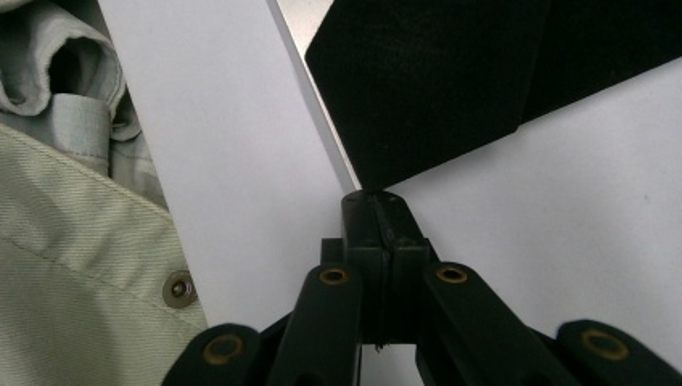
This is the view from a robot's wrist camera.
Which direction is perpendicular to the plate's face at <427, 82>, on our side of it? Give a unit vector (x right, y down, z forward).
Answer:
(-0.14, -0.01, -0.99)
